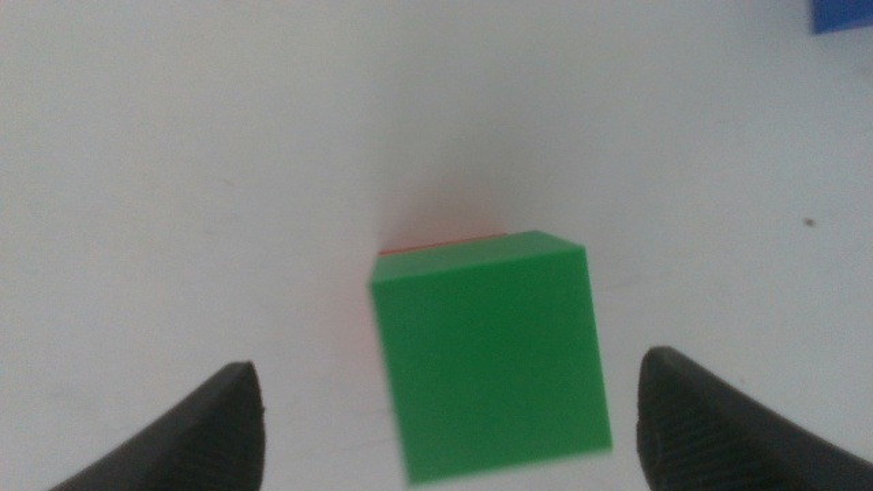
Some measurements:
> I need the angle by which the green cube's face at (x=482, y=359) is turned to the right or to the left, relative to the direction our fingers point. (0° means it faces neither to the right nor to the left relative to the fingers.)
4 degrees right
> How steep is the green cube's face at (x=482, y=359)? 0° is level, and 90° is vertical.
3 degrees
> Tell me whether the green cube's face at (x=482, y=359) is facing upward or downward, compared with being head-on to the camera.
Down
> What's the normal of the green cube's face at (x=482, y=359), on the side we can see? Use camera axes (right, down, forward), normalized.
x=0.07, y=0.12, z=-0.99
